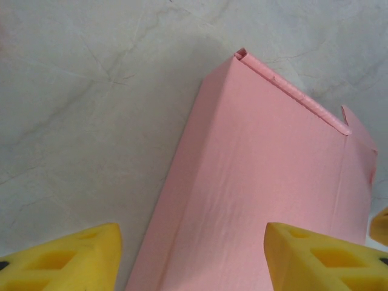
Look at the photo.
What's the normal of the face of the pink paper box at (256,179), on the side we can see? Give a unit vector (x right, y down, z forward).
(0.46, -0.10, -0.88)

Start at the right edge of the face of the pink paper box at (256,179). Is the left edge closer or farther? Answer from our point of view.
Closer.

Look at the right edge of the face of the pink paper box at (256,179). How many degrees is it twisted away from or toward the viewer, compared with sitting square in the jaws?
27° away.

